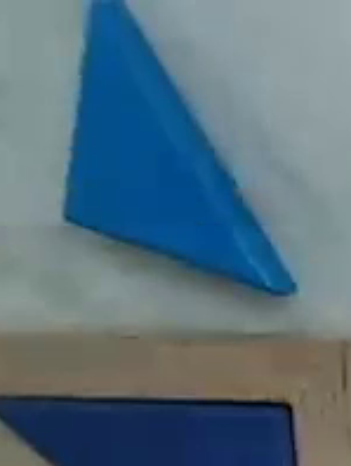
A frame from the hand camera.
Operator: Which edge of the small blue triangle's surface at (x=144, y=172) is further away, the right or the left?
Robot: Left.
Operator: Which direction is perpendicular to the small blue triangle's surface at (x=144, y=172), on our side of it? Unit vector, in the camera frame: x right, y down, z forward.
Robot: [-0.49, 0.02, -0.87]
